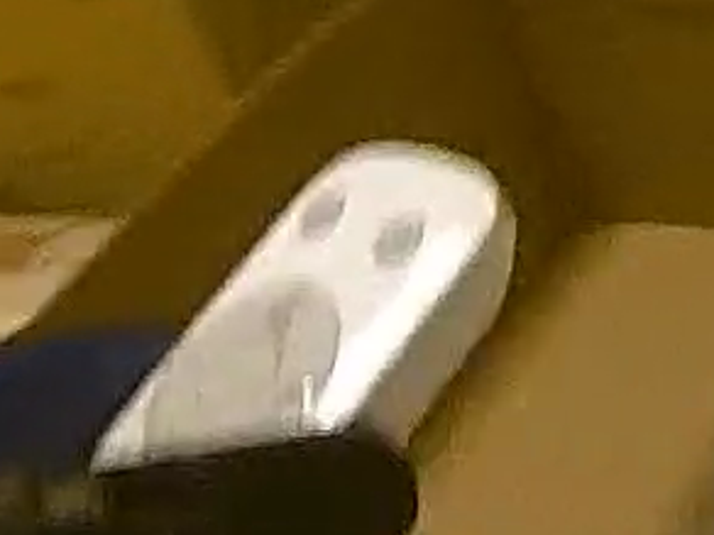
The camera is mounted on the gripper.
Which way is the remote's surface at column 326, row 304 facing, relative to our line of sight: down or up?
Up.
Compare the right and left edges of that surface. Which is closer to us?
Right.
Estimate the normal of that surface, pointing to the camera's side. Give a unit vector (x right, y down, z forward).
[-0.48, -0.64, -0.60]
